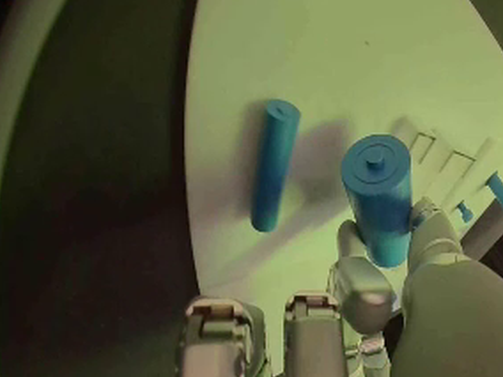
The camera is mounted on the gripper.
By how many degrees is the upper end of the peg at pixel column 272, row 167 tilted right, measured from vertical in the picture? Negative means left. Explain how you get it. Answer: Ends: upper column 287, row 102; lower column 261, row 231
Result: 11
